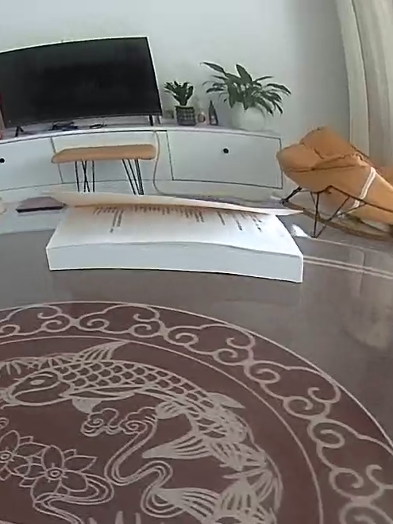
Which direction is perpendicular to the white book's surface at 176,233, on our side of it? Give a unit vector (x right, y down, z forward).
x=0.02, y=-0.92, z=-0.39

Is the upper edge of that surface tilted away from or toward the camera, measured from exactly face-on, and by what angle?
away by 70 degrees

